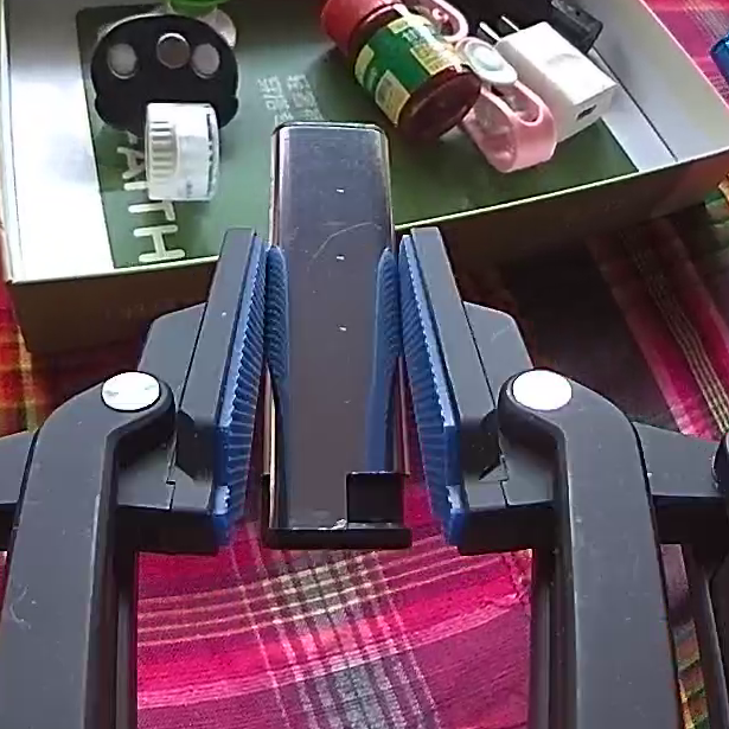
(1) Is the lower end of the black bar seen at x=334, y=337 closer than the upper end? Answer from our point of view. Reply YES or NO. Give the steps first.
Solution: Ends: lower x=338, y=549; upper x=329, y=123
Axis, upper to lower (right, down, forward): x=0.04, y=0.90, z=-0.43
Result: YES
